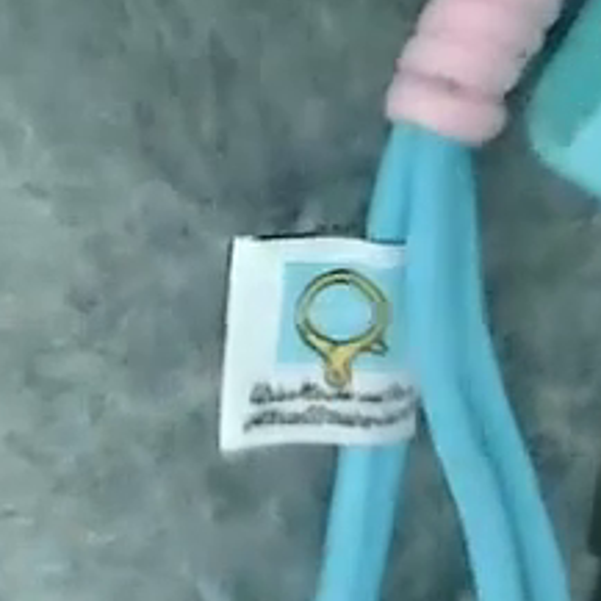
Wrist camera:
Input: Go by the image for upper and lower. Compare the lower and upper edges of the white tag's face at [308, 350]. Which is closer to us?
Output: the upper edge
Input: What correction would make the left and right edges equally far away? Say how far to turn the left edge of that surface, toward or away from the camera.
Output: turn it away from the camera by 5 degrees
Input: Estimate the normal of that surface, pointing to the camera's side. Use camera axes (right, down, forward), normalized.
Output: (0.07, 0.35, -0.94)
